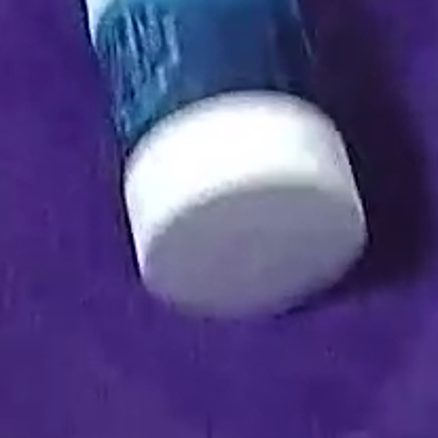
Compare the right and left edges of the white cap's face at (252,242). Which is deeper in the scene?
The right edge.
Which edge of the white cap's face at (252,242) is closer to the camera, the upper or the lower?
The upper edge.
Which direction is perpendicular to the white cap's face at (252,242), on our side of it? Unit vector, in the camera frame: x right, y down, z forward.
(0.15, 0.76, -0.63)
